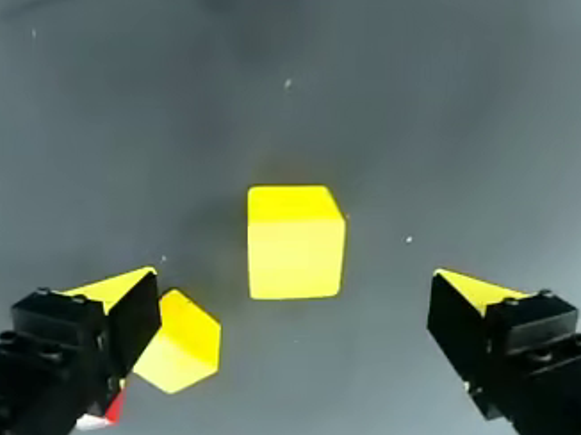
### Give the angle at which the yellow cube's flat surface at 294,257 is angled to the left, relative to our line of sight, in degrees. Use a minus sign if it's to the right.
-8

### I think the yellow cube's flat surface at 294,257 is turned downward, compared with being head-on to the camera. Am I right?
Yes

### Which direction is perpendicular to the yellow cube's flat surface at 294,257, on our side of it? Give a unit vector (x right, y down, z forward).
(0.10, 0.45, -0.89)

